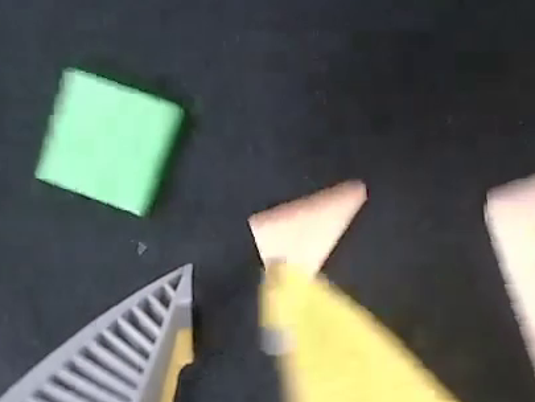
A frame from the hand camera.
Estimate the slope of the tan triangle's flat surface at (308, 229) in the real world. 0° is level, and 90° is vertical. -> 2°
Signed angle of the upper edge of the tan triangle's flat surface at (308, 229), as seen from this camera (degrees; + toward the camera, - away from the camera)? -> 14
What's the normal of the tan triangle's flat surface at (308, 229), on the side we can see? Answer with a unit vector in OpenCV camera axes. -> (-0.04, 0.20, -0.98)
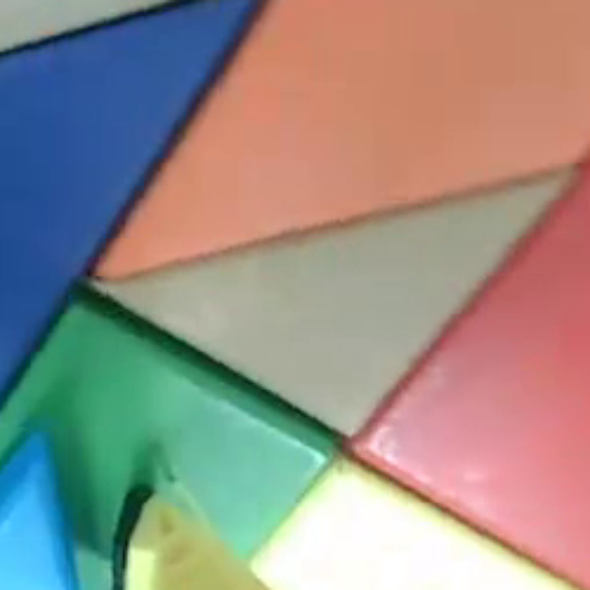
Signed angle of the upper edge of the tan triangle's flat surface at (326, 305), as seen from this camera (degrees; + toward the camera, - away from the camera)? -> 24
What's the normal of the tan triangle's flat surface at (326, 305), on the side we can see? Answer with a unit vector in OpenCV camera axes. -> (0.26, 0.37, -0.89)
